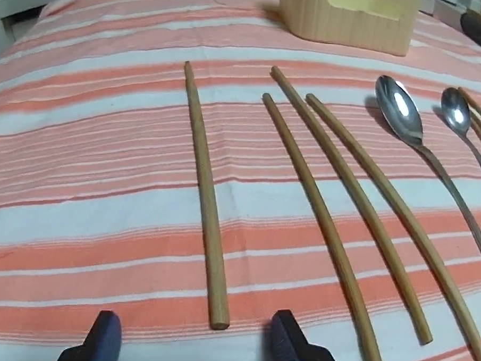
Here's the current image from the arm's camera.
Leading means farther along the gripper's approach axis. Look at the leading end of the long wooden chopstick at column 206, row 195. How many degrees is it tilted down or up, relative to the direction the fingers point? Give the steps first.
Ends: upper column 188, row 61; lower column 222, row 329
Axis, lower to upper (right, down, forward): x=-0.16, y=-0.70, z=0.70
Fingers: x=-0.15, y=-0.11, z=0.98
Result: Up by 38 deg.

